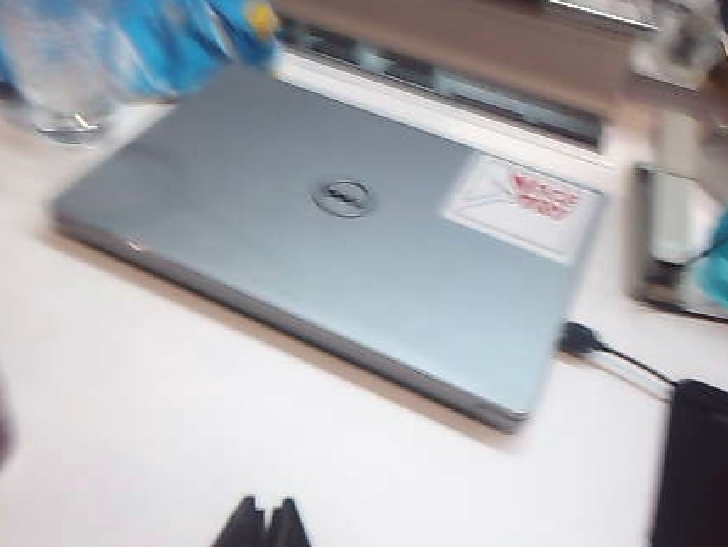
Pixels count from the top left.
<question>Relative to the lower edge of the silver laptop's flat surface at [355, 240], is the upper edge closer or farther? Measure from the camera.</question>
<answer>Farther</answer>
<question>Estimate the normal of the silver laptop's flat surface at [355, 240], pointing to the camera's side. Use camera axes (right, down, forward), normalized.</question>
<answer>[0.12, -0.70, -0.71]</answer>
